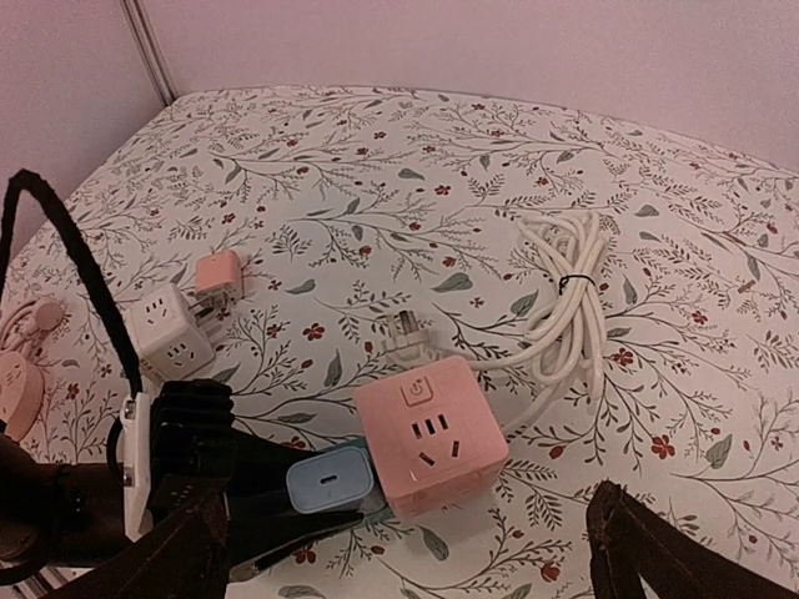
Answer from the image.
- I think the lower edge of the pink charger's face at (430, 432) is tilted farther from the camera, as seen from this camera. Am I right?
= nope
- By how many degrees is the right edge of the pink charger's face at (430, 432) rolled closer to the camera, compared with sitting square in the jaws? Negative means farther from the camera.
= 3
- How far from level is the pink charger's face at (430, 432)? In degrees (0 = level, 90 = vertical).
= 3 degrees
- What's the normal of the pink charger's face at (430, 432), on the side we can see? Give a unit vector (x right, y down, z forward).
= (-0.08, -0.57, -0.82)
